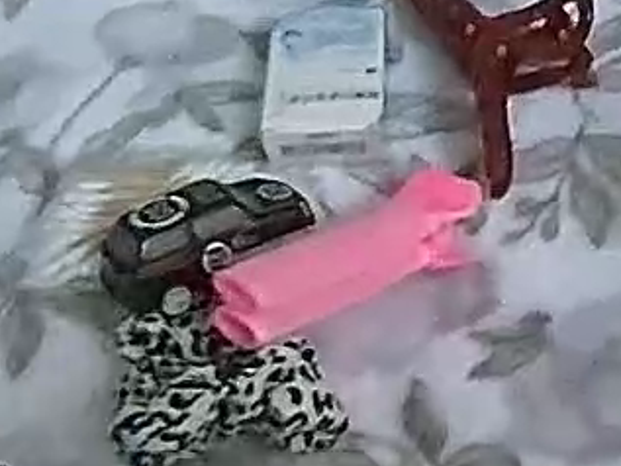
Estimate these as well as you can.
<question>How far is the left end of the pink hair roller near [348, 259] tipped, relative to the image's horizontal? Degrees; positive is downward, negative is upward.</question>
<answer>26</answer>
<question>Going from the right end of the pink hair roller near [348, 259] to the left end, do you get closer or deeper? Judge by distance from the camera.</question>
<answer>closer</answer>
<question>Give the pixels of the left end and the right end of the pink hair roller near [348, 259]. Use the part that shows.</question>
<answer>[213, 324] and [482, 193]</answer>
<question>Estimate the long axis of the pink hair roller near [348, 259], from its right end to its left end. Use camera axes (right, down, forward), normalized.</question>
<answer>(-0.70, 0.32, -0.64)</answer>
